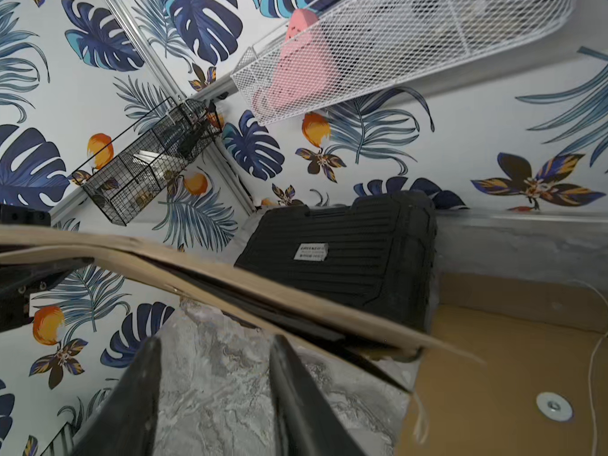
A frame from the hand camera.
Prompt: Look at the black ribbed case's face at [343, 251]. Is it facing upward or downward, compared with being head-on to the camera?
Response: Upward

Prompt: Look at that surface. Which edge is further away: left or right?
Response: The left edge

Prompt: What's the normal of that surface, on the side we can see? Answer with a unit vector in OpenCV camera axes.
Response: [-0.43, -0.71, -0.55]

